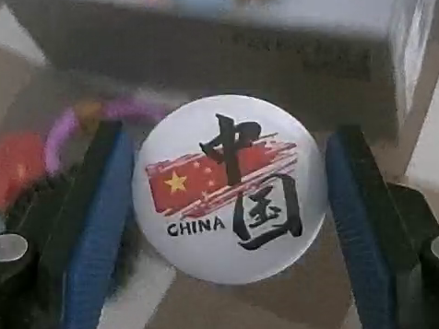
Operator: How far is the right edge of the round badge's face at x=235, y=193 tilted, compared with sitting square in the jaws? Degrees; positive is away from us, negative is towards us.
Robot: 1
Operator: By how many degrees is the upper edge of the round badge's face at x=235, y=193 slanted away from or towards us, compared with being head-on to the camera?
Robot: 9 degrees away from us.
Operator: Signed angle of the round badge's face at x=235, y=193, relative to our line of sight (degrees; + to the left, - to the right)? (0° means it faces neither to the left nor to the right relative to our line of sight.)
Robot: -2
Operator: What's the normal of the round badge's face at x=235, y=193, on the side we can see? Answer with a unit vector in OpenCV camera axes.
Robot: [0.00, -0.21, -0.98]
